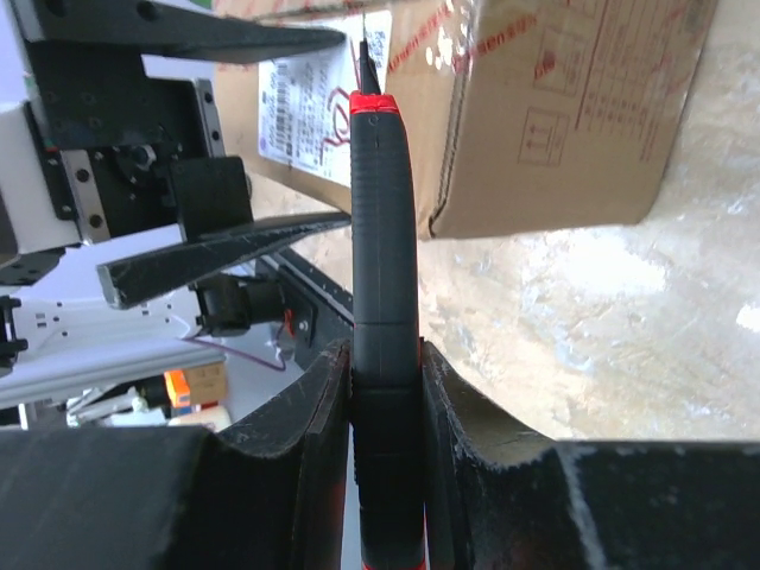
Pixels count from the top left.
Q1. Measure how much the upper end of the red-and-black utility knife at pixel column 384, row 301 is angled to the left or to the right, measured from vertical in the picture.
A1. 1° to the left

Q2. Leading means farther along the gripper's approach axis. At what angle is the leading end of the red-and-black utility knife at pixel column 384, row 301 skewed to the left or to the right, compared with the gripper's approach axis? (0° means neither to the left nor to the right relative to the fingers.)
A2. 2° to the left

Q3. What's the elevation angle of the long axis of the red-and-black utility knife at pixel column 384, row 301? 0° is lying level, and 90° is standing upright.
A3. 9°

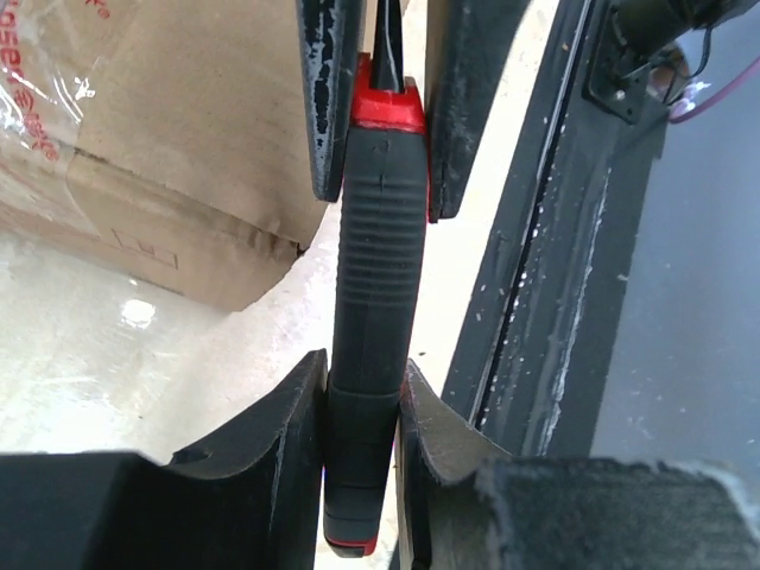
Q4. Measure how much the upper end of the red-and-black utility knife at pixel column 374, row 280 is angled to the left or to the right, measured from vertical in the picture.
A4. 4° to the right

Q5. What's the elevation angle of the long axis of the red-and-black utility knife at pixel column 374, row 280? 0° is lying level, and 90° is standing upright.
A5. 34°

